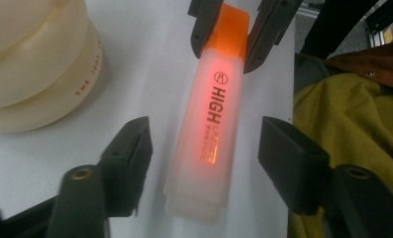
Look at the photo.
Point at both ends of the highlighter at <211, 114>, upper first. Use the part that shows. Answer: <234, 5> and <190, 218>
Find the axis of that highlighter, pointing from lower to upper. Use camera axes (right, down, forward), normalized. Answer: x=0.21, y=-0.90, z=0.38
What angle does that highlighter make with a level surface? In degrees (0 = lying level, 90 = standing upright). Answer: 1 deg
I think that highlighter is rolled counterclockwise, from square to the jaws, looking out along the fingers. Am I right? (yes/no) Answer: no
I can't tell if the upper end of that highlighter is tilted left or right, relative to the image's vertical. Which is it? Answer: right
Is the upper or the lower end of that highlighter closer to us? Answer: lower
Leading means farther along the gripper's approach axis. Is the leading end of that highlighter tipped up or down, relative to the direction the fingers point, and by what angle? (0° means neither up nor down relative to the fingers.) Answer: up by 50 deg
